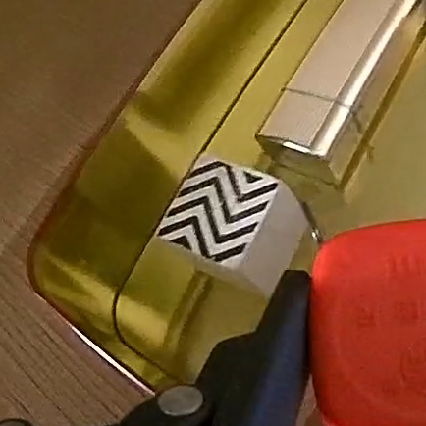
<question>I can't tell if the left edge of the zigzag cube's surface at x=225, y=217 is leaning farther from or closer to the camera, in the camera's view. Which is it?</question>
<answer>farther from the camera</answer>
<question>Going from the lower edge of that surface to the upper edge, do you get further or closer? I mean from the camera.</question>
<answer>further</answer>
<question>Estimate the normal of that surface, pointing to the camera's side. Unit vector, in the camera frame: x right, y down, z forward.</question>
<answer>x=-0.42, y=-0.34, z=-0.84</answer>
